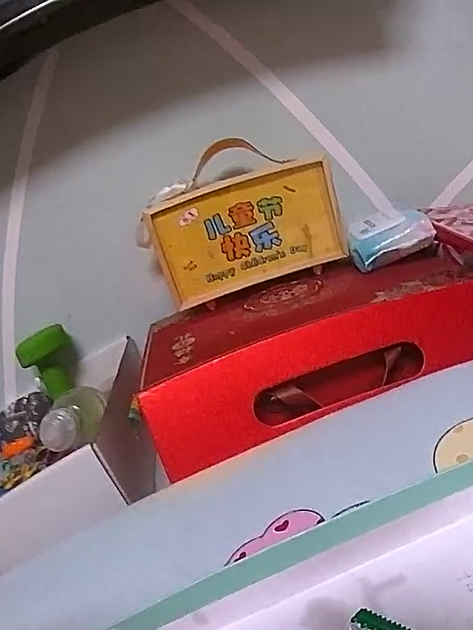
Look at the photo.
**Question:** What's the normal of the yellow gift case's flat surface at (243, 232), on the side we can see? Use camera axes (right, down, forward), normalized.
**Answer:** [0.06, 0.25, -0.97]

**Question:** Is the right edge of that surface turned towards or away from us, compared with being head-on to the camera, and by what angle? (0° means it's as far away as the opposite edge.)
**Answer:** 4 degrees away.

